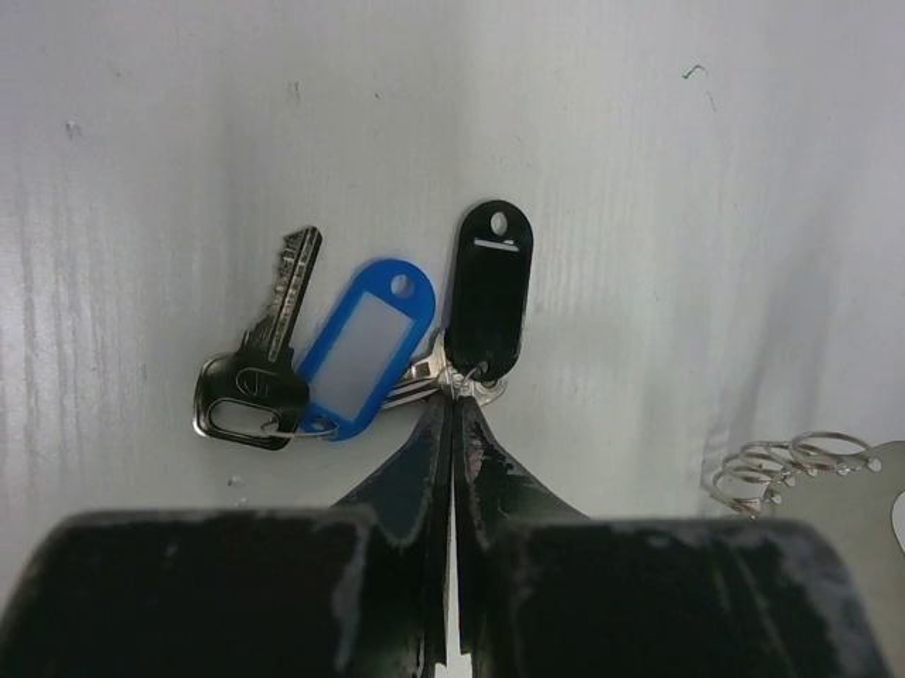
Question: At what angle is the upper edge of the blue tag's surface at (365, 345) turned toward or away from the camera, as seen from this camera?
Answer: 11° toward.

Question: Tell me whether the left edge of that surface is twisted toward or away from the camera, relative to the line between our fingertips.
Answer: Toward.

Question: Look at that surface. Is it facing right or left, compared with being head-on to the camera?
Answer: Right.

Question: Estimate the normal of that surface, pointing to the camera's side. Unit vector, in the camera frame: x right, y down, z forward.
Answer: [0.45, 0.18, -0.87]

